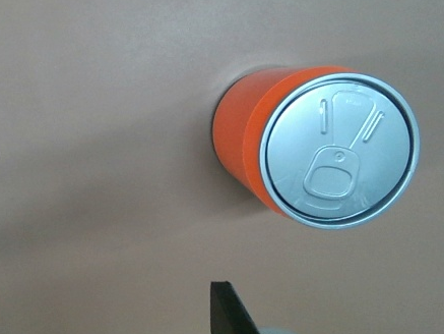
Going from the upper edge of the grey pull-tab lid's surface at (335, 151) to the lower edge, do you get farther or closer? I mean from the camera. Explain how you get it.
Normal (right, down, forward): (0.23, 0.25, -0.94)
Result: Farther.
